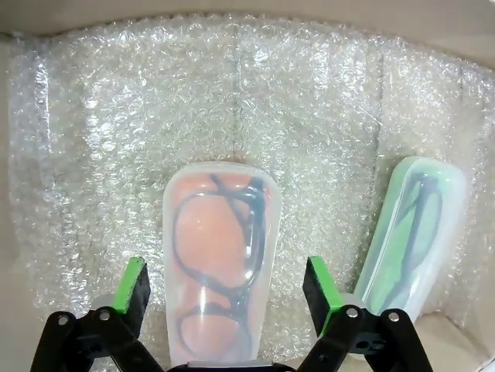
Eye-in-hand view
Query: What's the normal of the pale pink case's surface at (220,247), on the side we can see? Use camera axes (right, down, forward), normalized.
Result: x=0.12, y=0.27, z=-0.96
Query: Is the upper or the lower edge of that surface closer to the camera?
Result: the upper edge
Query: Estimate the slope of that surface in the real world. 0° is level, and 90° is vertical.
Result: 1°
